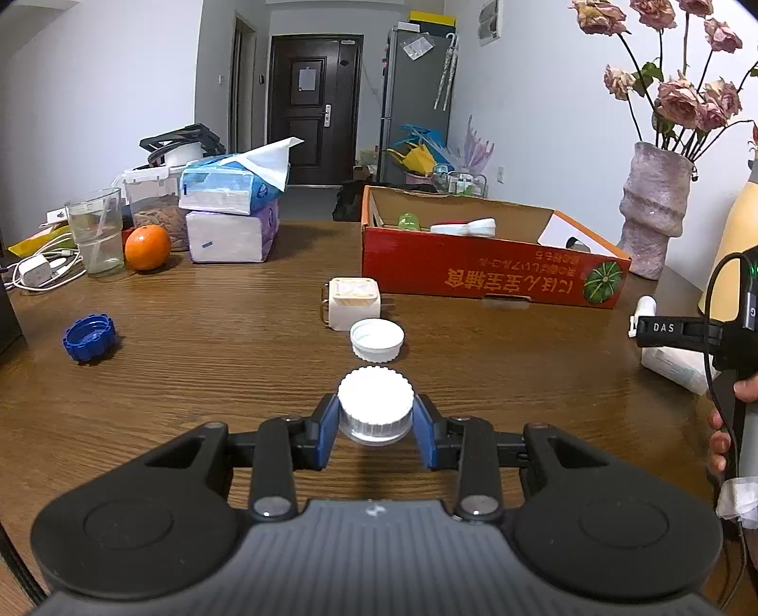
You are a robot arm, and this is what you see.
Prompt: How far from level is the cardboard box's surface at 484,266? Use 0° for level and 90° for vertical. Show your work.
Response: Normal (right, down, forward): [0.02, 0.55, -0.84]
Up: [0.07, -0.86, -0.50]
Result: 87 deg

